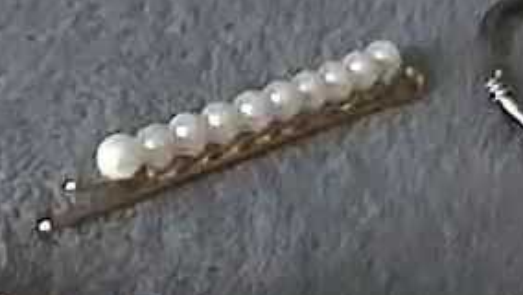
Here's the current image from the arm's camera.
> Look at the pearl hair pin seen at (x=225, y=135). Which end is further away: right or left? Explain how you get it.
Ends: right (x=419, y=58); left (x=30, y=209)
Axis, left to right (right, down, forward): (0.76, -0.30, 0.58)
Result: Right.
